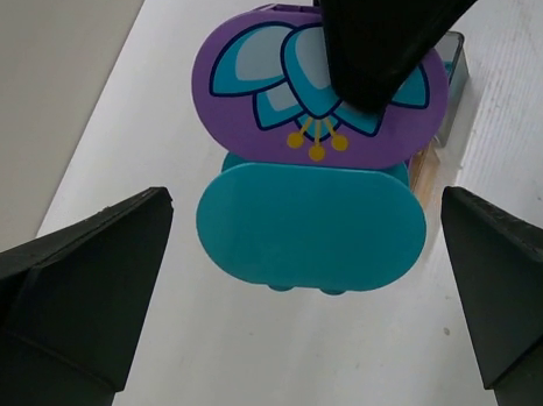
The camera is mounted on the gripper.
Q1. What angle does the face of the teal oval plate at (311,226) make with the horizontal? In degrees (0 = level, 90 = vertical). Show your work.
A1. Normal (right, down, forward): [-0.15, 0.45, -0.88]
Up: [-0.49, -0.17, -0.86]
Result: 41°

